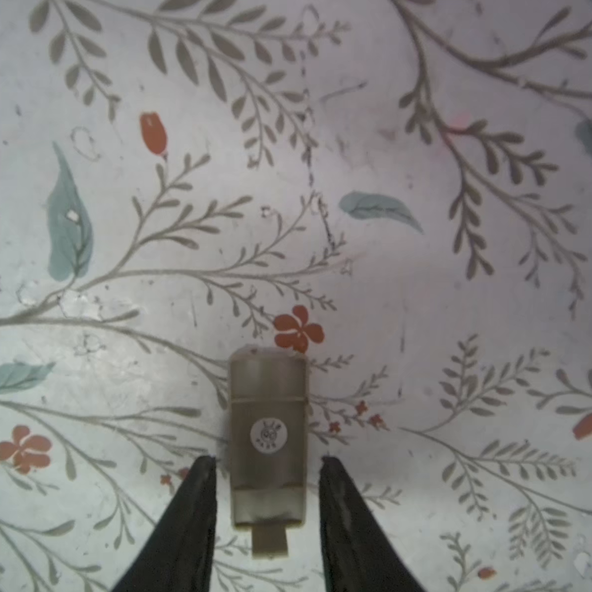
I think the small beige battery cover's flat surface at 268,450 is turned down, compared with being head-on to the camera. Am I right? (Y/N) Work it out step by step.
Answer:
Normal (right, down, forward): (0.19, 0.13, -0.97)
Result: Y
